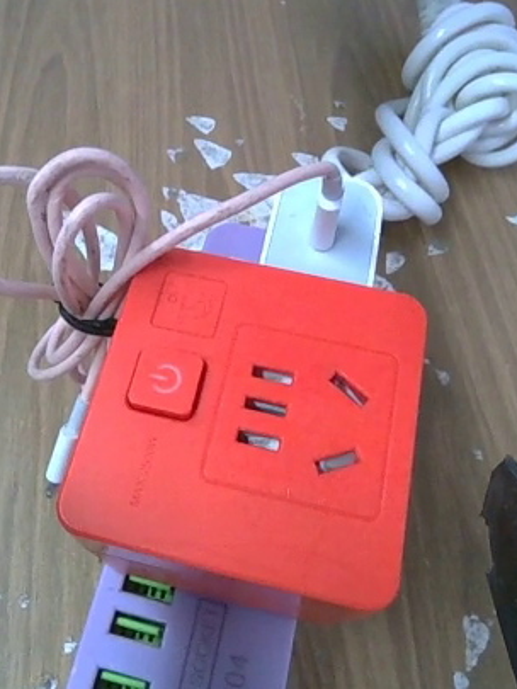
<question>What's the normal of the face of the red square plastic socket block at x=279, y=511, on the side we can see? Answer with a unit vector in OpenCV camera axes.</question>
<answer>[0.07, -0.41, -0.91]</answer>
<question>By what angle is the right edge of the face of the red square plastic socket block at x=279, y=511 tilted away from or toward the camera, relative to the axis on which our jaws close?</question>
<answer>1° away</answer>
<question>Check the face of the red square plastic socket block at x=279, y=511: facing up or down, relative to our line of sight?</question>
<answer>Up</answer>
